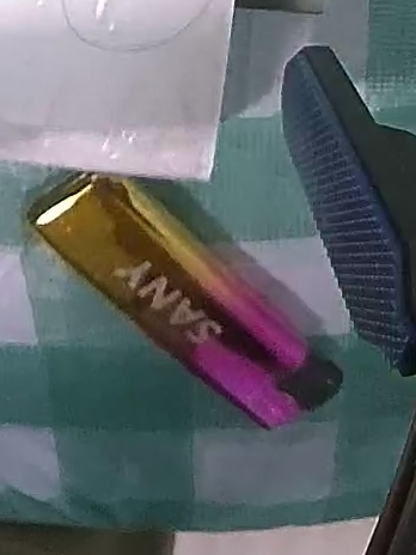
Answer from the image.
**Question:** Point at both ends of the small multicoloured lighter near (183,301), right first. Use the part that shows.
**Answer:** (316,412) and (56,180)

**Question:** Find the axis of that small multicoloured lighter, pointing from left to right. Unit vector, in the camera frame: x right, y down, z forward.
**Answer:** x=0.64, y=0.63, z=0.44

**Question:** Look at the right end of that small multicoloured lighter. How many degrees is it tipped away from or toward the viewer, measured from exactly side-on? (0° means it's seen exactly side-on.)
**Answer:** away by 28 degrees

